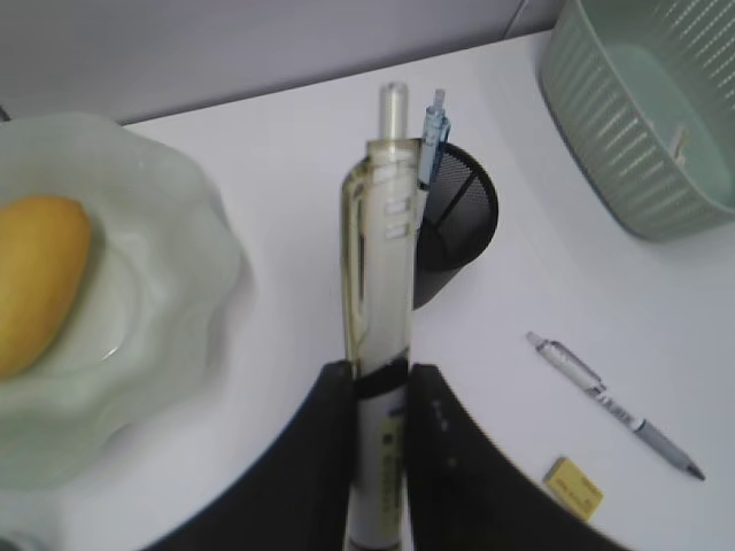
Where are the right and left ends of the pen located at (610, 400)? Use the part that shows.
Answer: (702, 481) and (530, 330)
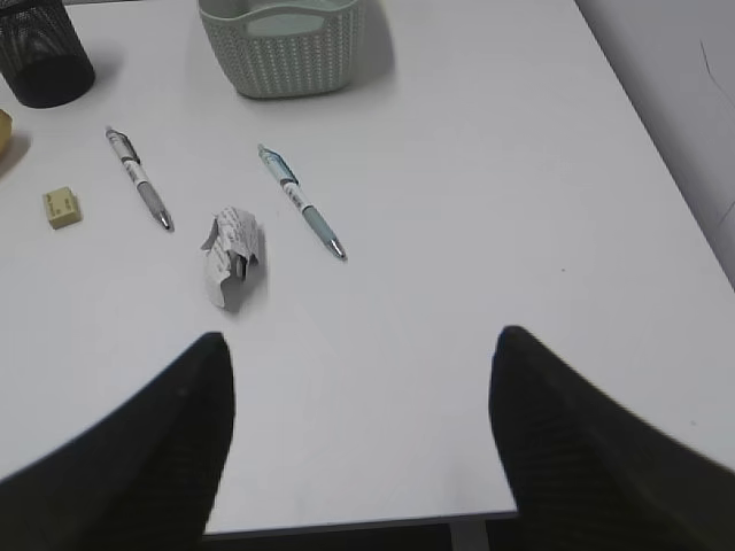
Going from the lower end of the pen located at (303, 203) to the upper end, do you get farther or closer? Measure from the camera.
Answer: farther
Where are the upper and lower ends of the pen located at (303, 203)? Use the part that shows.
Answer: (260, 143) and (344, 260)
